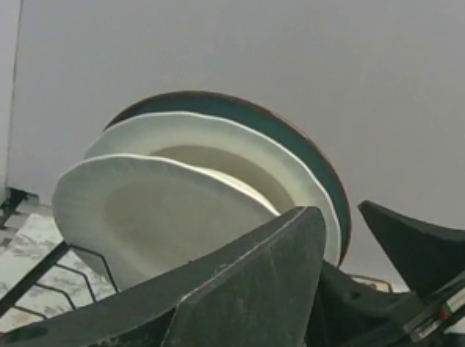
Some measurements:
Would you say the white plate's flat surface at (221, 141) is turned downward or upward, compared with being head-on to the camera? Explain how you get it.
Normal (right, down, forward): x=-0.34, y=0.51, z=-0.79
Result: downward
